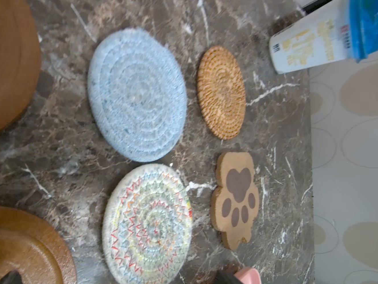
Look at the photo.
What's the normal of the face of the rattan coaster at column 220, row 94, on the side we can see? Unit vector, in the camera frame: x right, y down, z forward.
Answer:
x=0.80, y=-0.11, z=-0.59
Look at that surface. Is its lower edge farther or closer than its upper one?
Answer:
Closer
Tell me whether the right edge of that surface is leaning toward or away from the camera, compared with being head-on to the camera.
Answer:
Away
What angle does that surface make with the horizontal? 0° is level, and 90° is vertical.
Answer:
0 degrees
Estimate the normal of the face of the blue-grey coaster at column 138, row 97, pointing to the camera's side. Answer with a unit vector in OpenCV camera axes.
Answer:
x=0.81, y=-0.11, z=-0.58
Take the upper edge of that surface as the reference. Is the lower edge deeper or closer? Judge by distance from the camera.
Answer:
Closer
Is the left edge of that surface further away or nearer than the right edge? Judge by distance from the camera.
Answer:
Nearer
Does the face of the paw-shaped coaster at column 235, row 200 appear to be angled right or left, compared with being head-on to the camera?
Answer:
Right
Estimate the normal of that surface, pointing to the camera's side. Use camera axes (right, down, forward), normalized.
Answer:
x=0.80, y=-0.10, z=-0.59
